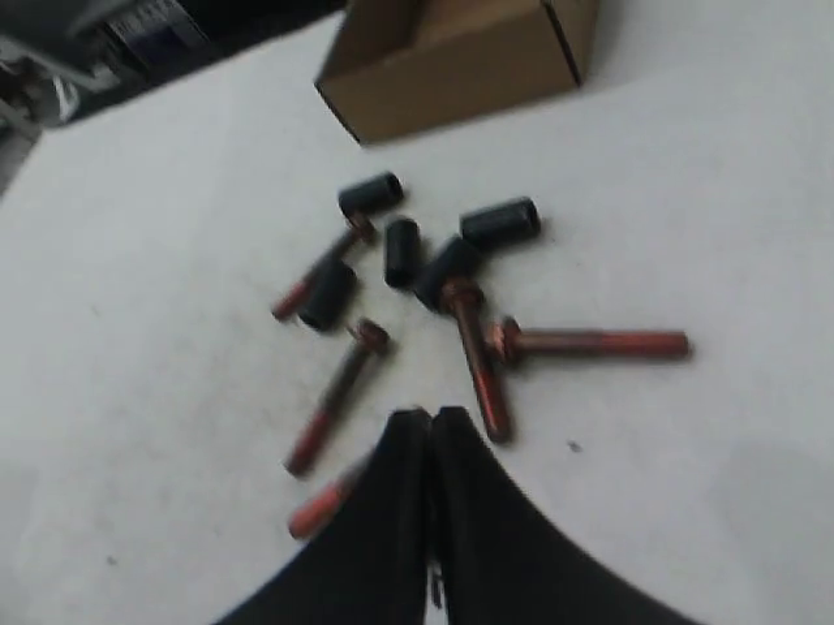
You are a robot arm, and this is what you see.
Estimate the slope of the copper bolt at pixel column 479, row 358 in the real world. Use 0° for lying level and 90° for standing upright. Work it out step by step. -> Ends: upper column 456, row 278; lower column 503, row 442
Axis, lower to upper (right, down, forward): x=-0.15, y=-0.71, z=0.68
Up: x=-0.48, y=-0.54, z=-0.69
Result: 1 degree
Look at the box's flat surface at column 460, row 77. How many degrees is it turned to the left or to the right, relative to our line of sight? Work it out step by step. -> Normal (right, down, forward): x=-0.25, y=0.81, z=-0.53
Result: 15 degrees left
